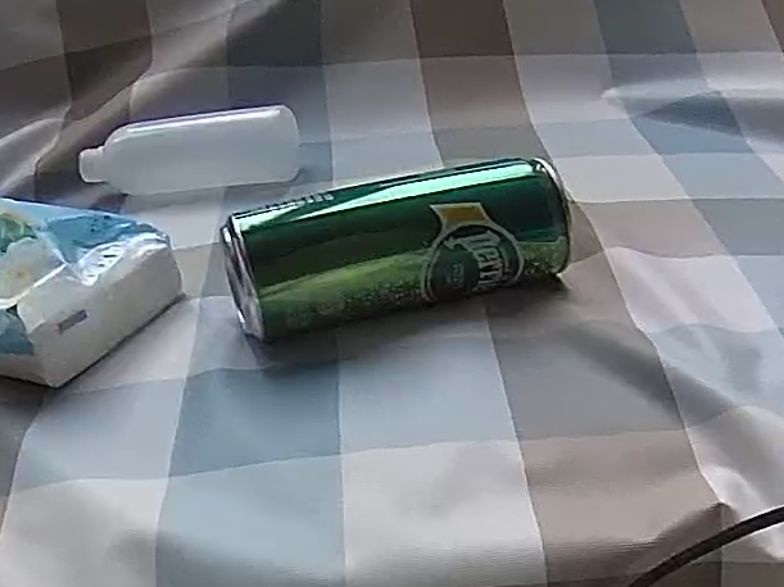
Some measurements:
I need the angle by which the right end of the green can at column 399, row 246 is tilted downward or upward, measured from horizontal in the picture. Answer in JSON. {"direction": "up", "degrees": 13}
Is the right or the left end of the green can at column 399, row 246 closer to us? Left.
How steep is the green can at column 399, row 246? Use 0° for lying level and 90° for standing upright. 1 degree.
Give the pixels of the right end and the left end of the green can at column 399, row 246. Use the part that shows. column 568, row 209 and column 231, row 290
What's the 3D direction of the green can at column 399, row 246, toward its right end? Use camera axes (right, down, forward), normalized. [0.95, -0.25, 0.19]
